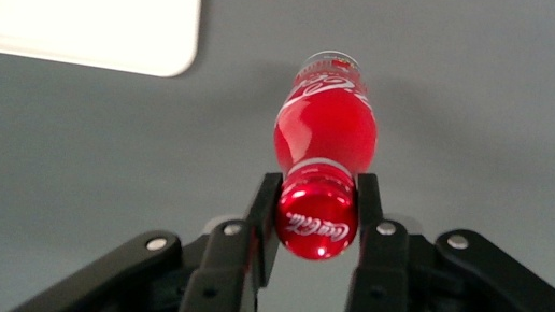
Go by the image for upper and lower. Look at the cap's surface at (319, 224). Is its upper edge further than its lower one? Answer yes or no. No
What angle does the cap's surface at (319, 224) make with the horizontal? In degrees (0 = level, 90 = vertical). 4°
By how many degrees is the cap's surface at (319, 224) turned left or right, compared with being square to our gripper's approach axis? 0°
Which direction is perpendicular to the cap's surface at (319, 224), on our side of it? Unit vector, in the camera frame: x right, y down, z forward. x=-0.15, y=0.34, z=-0.93
